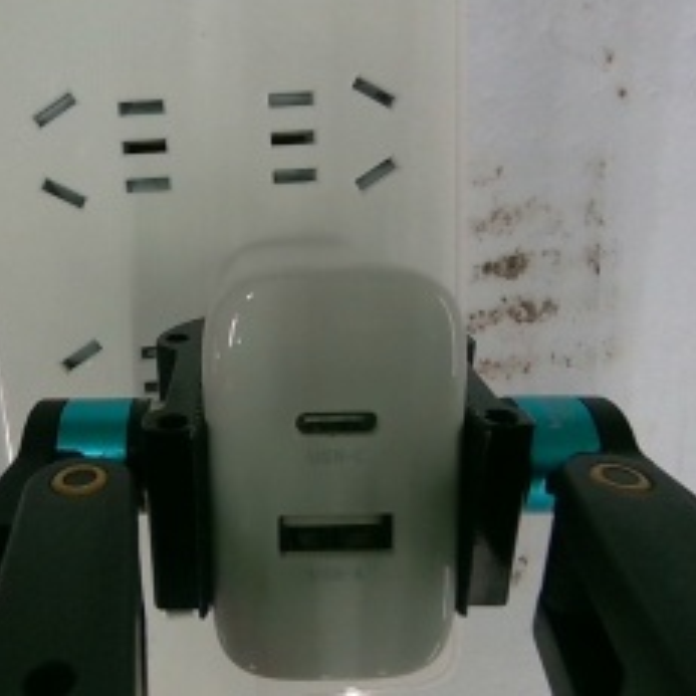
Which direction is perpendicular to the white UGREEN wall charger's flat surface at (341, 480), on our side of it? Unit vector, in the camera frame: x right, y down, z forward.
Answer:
x=0.18, y=0.20, z=-0.96
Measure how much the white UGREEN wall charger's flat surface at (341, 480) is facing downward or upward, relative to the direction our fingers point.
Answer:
7 deg upward
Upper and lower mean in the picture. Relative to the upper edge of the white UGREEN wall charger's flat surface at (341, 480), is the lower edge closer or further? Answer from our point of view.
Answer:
further
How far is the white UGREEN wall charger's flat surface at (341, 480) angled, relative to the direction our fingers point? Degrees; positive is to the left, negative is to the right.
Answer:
-1
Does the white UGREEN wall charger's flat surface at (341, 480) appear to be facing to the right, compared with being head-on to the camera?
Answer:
yes
